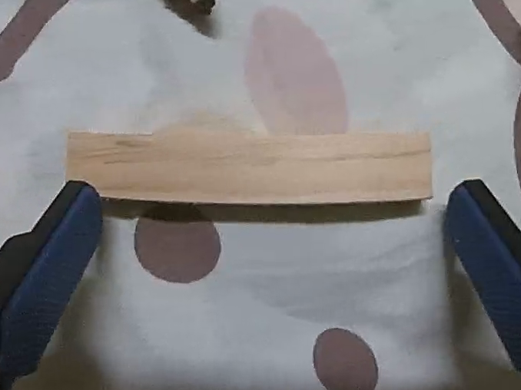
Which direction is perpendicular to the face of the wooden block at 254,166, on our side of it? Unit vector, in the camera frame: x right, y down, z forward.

[0.00, -0.05, -1.00]

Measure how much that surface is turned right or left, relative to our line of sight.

1 degree left.

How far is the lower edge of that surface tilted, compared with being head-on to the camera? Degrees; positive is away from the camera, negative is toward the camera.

-7

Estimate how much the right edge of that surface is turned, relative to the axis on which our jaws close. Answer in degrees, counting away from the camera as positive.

0

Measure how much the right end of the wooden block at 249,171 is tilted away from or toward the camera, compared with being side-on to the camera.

2 degrees toward.

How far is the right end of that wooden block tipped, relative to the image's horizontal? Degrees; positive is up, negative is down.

0

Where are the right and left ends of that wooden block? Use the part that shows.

431,164 and 66,166

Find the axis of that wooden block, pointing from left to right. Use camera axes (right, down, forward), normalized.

[1.00, -0.01, 0.00]

